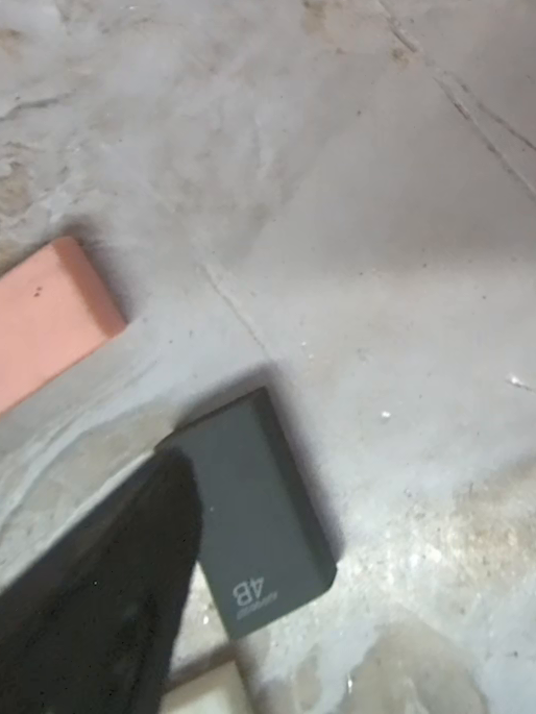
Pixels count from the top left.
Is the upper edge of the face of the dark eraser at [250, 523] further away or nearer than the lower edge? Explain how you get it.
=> Normal (right, down, forward): x=-0.29, y=0.25, z=-0.92
Result: Nearer.
